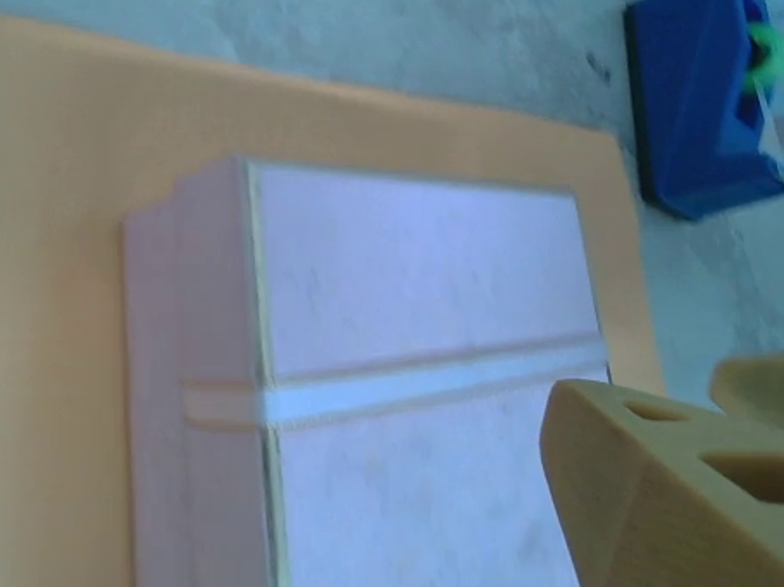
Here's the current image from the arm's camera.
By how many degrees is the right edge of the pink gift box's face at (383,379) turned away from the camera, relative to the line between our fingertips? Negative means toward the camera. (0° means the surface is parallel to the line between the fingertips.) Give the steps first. Normal (right, down, forward): x=0.72, y=-0.08, z=-0.69
Line between the fingertips: x=0.98, y=-0.01, z=0.20
Result: 35
